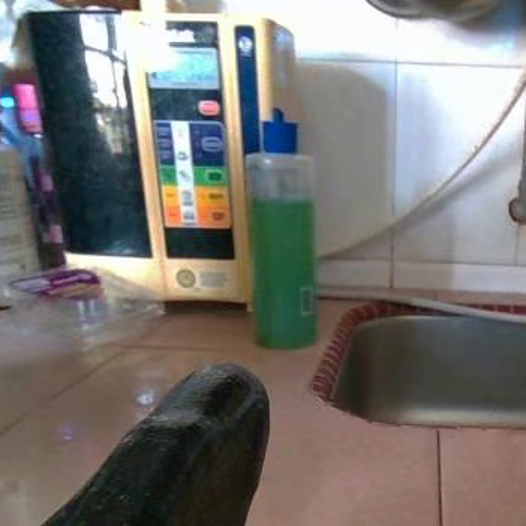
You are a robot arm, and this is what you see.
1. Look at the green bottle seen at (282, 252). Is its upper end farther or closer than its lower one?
Closer
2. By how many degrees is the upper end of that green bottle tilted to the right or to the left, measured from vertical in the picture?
Left by 2 degrees
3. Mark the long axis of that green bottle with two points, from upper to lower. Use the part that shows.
(278, 152) and (285, 348)
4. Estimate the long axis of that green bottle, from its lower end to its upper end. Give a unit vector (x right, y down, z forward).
x=-0.03, y=-0.98, z=-0.18
